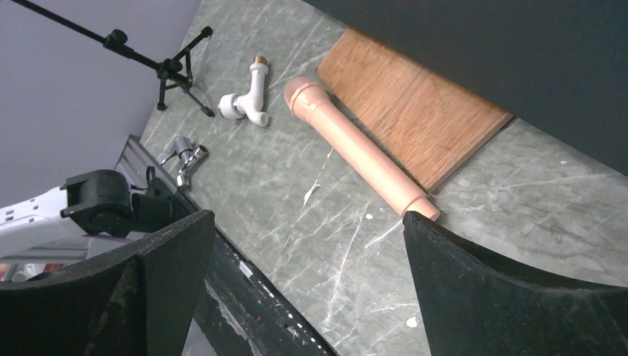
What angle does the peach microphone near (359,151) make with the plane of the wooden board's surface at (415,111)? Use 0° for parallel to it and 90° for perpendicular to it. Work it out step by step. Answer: Ends: right (432,222); left (288,81)
Axis, left to right (right, down, forward): x=0.56, y=0.65, z=-0.51
Other normal: x=-0.61, y=-0.21, z=-0.76
Result: 5°
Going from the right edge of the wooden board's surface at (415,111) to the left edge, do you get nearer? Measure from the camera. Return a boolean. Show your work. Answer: Normal (right, down, forward): x=-0.61, y=-0.21, z=-0.76
Result: false
